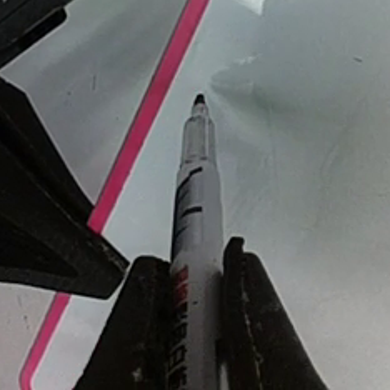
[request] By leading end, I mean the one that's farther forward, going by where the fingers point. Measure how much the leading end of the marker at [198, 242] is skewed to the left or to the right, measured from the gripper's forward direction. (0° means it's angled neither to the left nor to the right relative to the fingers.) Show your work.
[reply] Ends: upper [198, 95]; lower [198, 389]
Axis, lower to upper (right, down, forward): (0.00, -0.56, 0.83)
Fingers: (-0.01, -0.73, 0.69)
Result: 0 degrees
